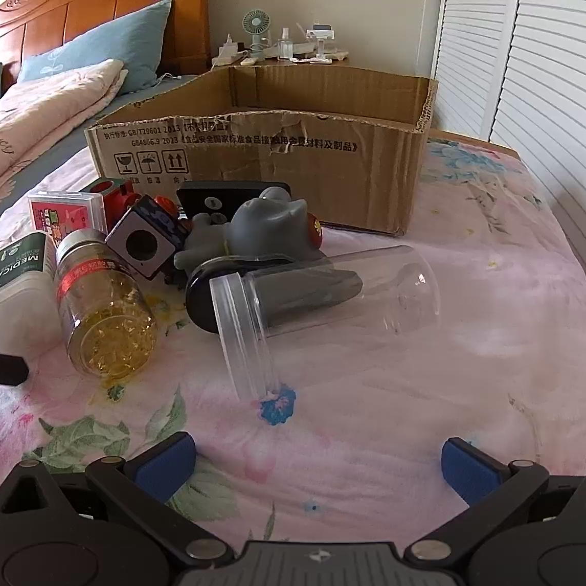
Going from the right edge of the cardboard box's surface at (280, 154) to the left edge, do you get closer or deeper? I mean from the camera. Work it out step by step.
Normal (right, down, forward): (-0.31, 0.66, -0.68)
Result: deeper
